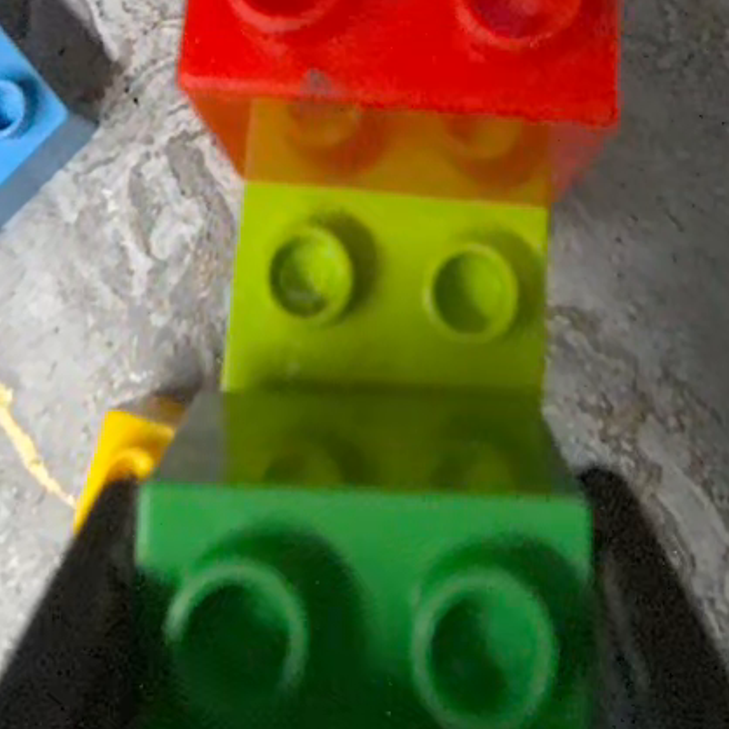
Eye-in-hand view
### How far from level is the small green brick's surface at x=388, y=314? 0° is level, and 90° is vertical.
9°

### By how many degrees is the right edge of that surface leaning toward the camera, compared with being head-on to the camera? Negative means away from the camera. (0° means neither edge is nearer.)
3

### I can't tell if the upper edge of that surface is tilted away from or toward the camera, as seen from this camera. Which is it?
toward

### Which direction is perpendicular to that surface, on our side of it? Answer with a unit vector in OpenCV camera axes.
x=-0.06, y=0.20, z=-0.98

